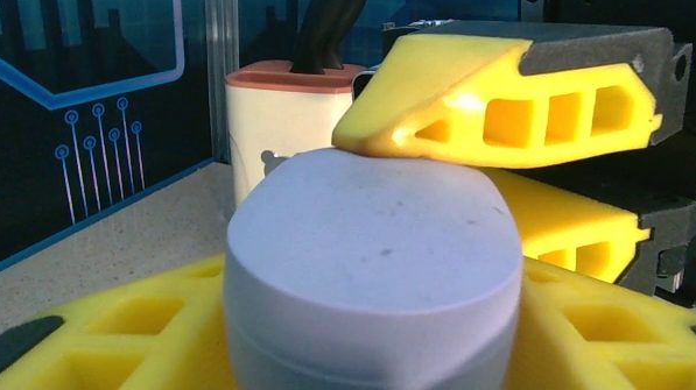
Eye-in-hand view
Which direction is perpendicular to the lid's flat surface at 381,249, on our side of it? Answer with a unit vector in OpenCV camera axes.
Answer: x=0.08, y=-0.87, z=-0.50
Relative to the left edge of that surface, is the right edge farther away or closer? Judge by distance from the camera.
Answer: Farther away.
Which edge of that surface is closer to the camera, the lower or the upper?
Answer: The lower edge.
